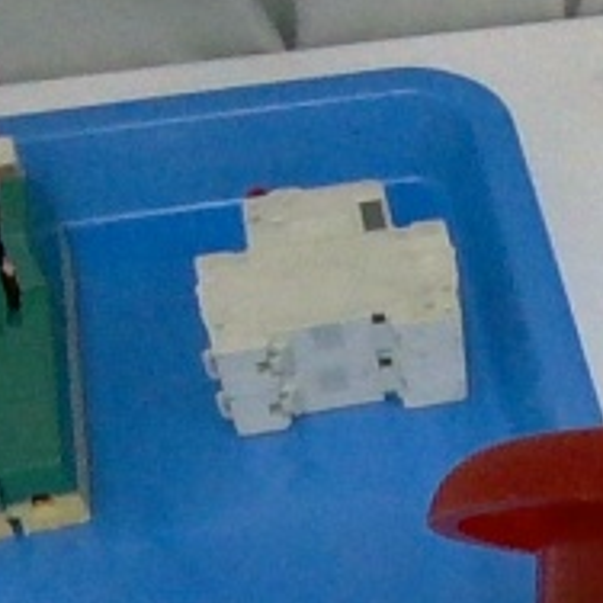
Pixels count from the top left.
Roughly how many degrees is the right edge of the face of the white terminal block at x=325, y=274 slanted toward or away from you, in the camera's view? toward by 11 deg
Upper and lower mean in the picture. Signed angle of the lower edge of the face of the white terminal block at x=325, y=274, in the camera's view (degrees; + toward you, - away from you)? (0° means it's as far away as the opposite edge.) 48
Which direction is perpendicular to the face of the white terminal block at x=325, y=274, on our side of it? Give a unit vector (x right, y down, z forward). (-0.14, -0.73, -0.67)
